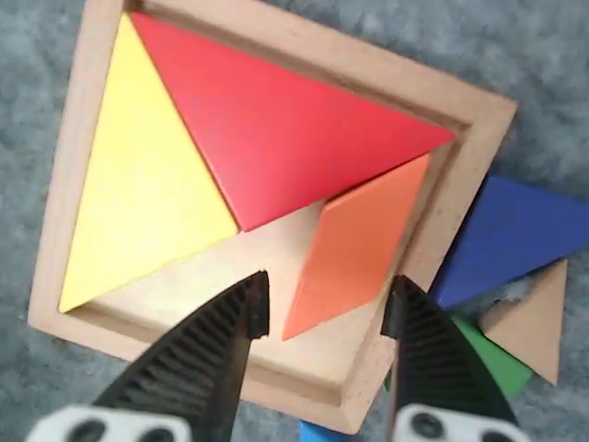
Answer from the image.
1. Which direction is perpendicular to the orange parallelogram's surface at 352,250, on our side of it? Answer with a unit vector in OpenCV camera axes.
(-0.05, 0.29, -0.96)
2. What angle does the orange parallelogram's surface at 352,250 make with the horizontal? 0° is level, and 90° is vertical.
0 degrees
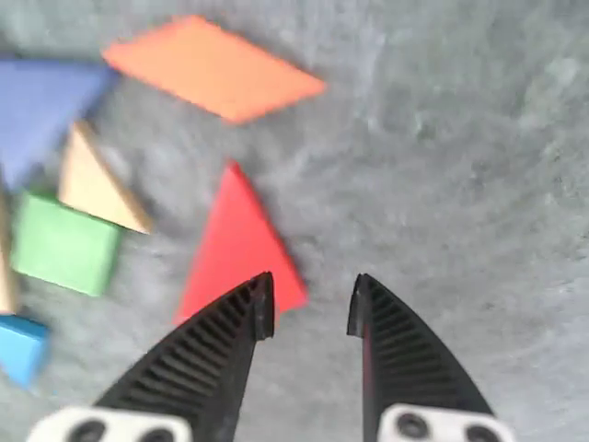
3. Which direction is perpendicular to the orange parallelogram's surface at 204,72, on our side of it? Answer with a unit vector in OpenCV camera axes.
(0.00, 0.39, -0.92)
